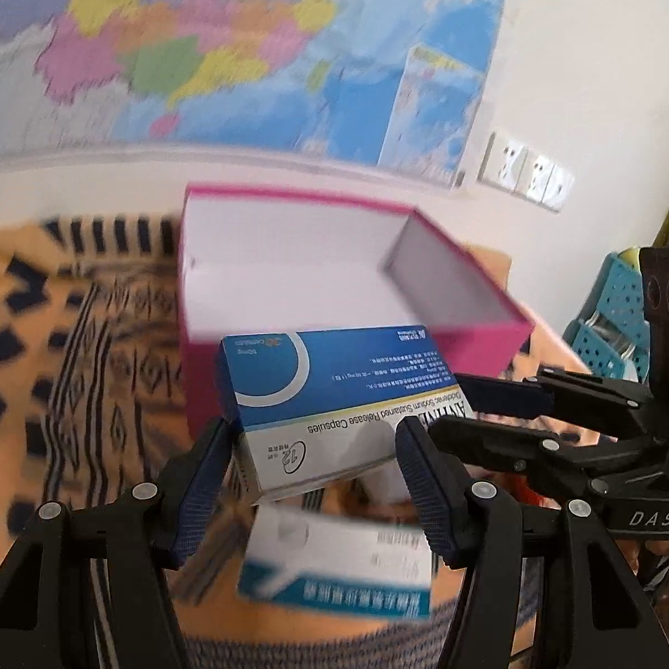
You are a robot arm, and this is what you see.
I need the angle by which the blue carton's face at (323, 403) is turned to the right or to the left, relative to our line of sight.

20° to the right

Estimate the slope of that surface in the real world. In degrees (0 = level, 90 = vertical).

12°

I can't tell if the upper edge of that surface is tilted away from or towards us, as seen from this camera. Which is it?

away from us

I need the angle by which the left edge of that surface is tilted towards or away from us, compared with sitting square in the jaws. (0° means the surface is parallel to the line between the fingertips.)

16° towards us

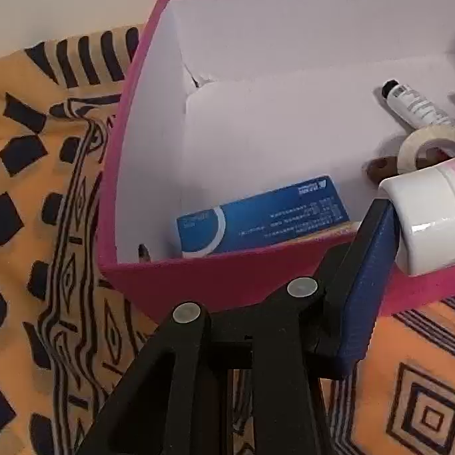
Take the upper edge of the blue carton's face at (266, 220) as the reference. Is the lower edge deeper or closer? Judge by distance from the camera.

closer

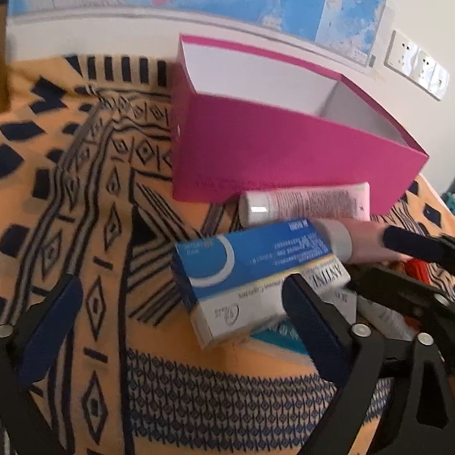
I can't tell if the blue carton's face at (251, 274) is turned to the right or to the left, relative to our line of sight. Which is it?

to the right

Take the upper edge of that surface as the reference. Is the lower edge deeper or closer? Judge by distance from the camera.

closer

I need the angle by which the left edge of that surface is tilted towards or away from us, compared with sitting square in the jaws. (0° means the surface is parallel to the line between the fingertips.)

7° towards us

